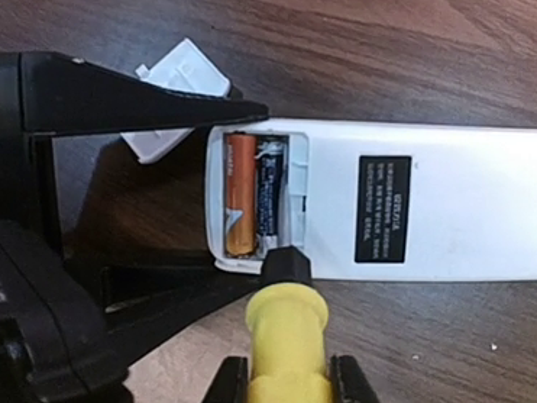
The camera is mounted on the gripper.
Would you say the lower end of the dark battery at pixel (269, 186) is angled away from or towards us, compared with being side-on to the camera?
Away from us.

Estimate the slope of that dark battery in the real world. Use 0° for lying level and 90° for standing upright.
19 degrees.

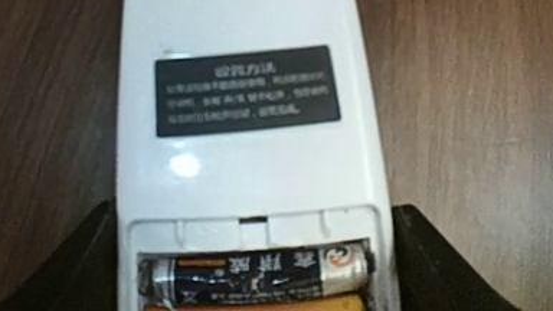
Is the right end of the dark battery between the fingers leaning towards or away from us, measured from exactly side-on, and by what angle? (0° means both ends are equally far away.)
Towards us by 3 degrees.

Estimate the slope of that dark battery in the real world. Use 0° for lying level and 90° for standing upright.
1 degree.

